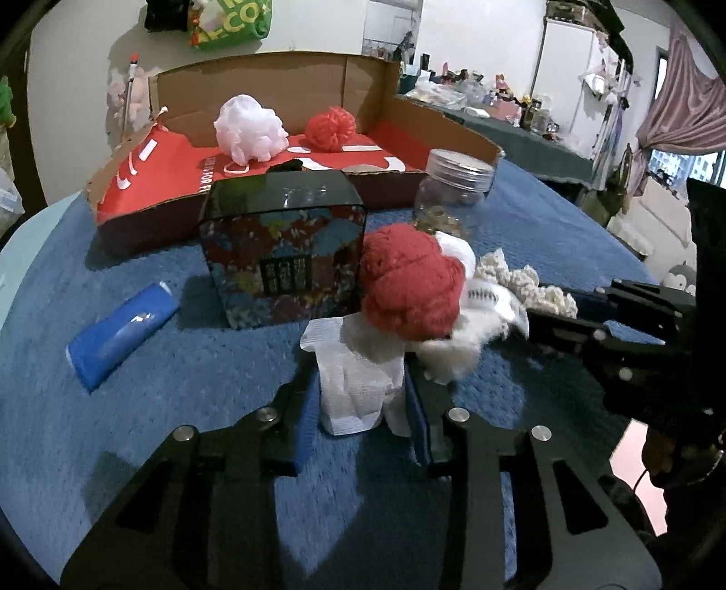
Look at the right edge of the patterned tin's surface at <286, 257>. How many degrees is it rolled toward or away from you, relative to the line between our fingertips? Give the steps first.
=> Normal (right, down, forward): [0.29, 0.69, -0.66]
Line between the fingertips: [1.00, 0.01, 0.02]
Result: 16 deg away
